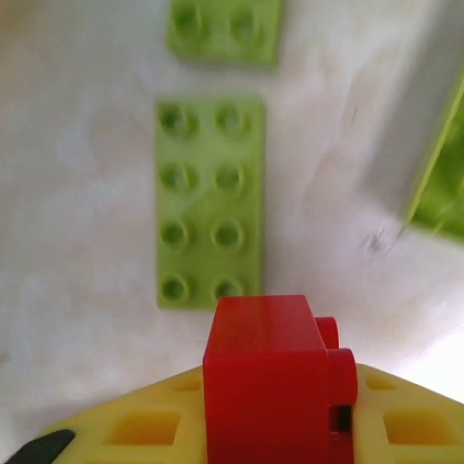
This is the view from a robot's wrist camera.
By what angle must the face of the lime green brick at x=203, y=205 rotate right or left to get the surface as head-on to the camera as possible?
Turn it 17° right.

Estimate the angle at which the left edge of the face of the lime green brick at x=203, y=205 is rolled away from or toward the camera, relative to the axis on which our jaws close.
7° away.

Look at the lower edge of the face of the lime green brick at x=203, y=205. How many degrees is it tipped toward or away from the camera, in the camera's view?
2° away.

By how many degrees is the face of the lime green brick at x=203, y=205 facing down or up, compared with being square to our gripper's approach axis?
21° up.

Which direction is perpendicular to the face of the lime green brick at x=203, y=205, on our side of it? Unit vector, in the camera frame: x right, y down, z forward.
x=-0.23, y=0.10, z=-0.97

